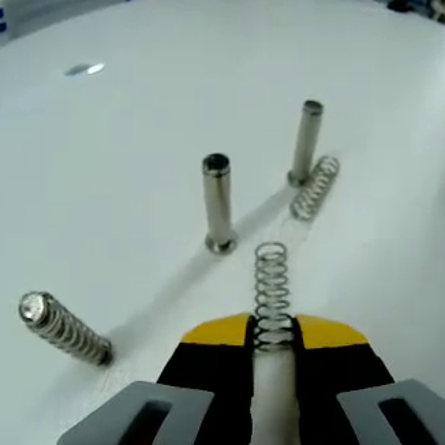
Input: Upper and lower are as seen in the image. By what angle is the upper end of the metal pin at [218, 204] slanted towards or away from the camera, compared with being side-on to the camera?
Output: towards by 52°
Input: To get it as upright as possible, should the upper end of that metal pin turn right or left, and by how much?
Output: turn it right by 1°
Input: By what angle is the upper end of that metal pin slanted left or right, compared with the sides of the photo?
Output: left by 5°
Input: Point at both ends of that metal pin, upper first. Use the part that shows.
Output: [214, 154] and [223, 254]
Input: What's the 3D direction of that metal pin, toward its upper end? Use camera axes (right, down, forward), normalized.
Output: (-0.04, -0.60, -0.80)
